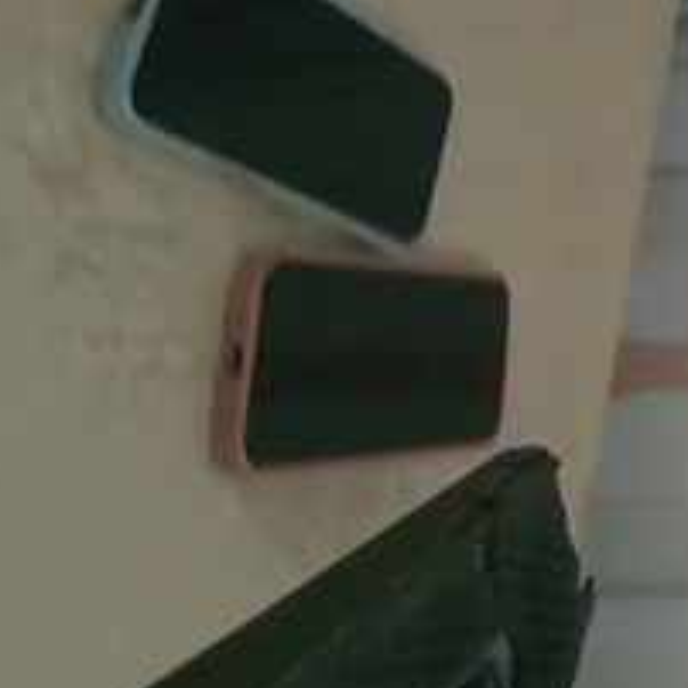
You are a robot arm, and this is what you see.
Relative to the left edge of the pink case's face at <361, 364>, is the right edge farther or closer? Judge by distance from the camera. farther
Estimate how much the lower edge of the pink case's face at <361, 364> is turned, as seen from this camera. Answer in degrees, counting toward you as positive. -4
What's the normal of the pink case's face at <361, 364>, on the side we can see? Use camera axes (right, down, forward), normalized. [0.79, 0.03, -0.62]
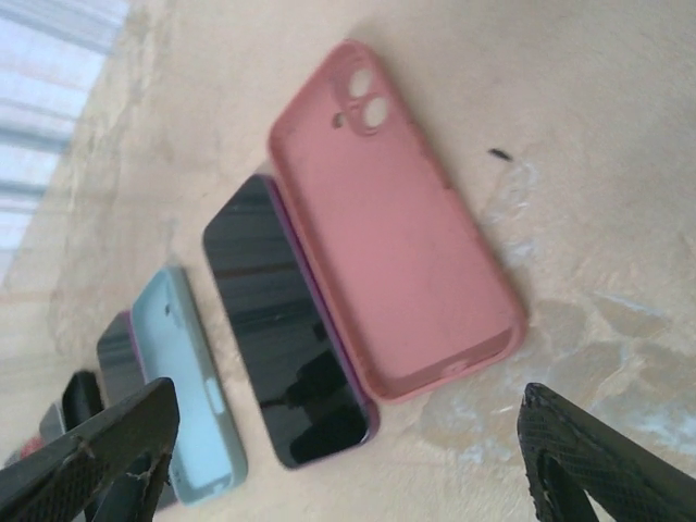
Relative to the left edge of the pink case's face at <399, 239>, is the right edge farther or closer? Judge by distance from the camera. closer
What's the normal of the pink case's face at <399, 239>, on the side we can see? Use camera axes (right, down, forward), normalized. [-0.63, 0.00, -0.77]
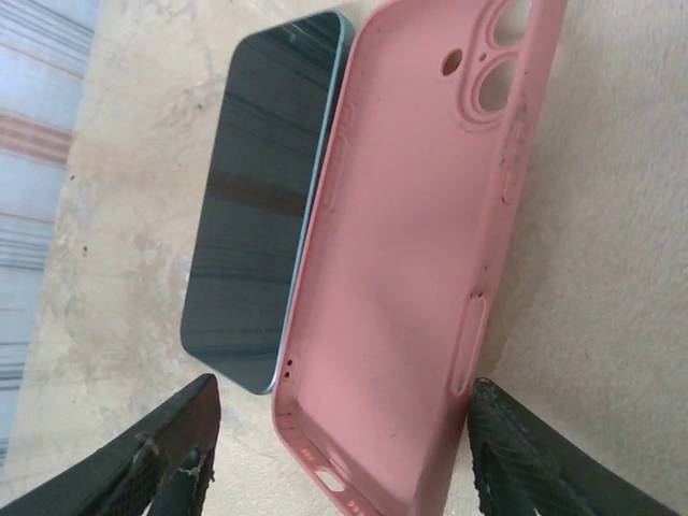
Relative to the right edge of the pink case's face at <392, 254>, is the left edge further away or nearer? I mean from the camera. further away
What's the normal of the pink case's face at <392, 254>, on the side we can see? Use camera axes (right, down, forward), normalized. [-0.66, -0.14, -0.74]
